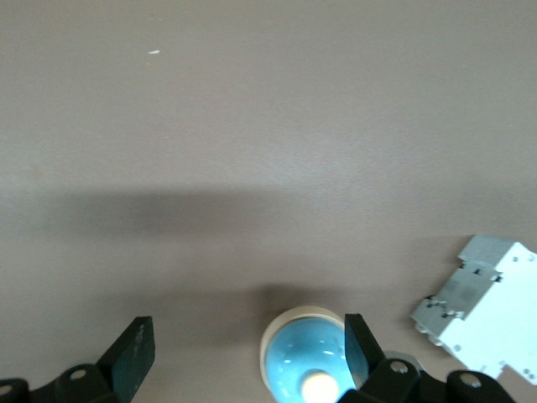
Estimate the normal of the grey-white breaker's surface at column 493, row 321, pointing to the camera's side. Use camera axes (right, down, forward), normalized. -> [0.04, 0.03, -1.00]
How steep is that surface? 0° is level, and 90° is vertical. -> 0°.
